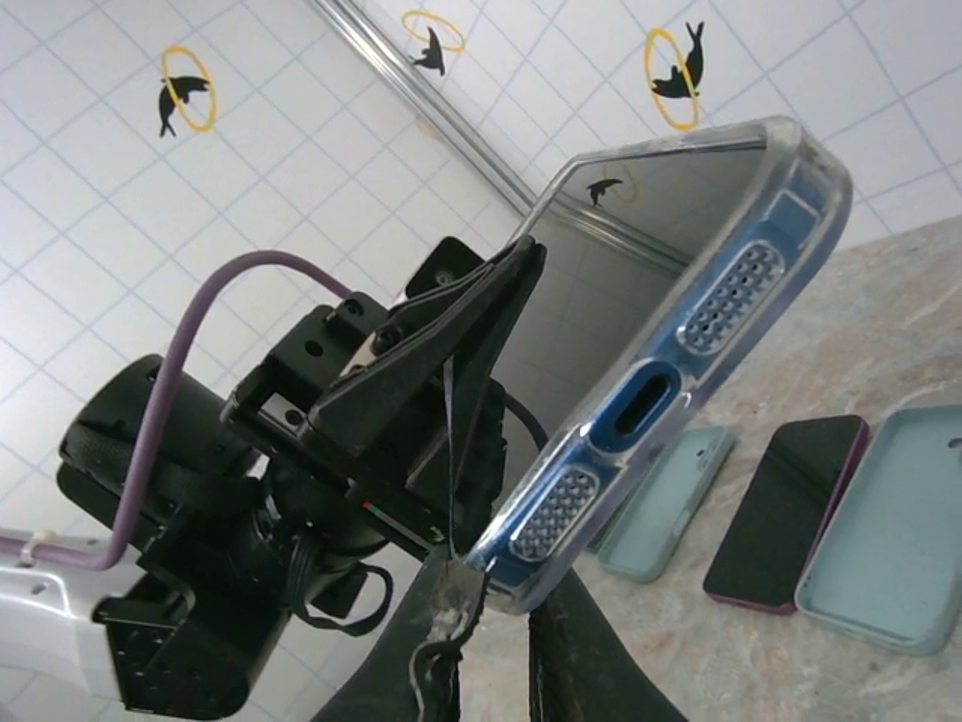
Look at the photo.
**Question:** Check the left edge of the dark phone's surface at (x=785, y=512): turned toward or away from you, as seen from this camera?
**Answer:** Away.

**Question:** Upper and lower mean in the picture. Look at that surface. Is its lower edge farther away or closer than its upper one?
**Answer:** Closer.

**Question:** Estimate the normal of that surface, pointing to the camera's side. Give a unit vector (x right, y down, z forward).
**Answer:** [-0.72, -0.67, -0.18]

